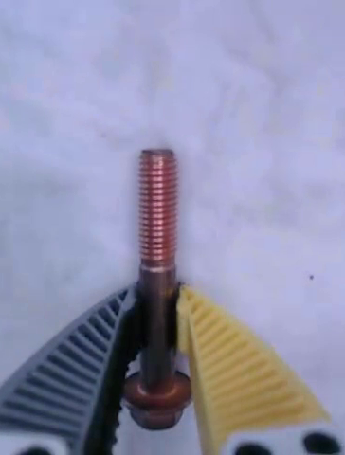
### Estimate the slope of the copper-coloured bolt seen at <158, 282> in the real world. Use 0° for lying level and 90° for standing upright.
5 degrees

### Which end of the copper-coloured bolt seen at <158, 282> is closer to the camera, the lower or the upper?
upper

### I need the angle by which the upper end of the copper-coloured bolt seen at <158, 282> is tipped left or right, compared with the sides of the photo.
0 degrees

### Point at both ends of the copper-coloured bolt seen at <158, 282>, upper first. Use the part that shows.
<158, 149> and <158, 429>

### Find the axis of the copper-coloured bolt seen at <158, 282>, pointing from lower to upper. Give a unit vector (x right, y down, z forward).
[0.01, -0.98, -0.19]

